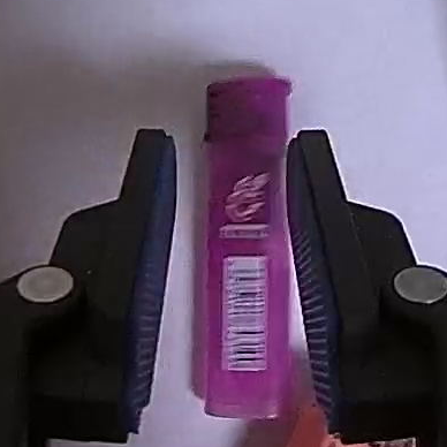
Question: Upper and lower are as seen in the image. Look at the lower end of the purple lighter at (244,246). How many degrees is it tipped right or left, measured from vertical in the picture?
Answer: left by 1 deg

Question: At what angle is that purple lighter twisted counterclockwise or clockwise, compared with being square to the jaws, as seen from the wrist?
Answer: clockwise by 1 deg

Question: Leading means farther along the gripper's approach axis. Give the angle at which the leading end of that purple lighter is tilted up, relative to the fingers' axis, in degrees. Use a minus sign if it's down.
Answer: 52

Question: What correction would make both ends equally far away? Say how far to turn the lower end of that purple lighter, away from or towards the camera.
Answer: 0 deg

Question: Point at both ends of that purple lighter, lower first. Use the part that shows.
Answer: (241,419) and (246,71)

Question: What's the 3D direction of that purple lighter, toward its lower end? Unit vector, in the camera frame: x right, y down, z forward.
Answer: [-0.02, 1.00, -0.04]

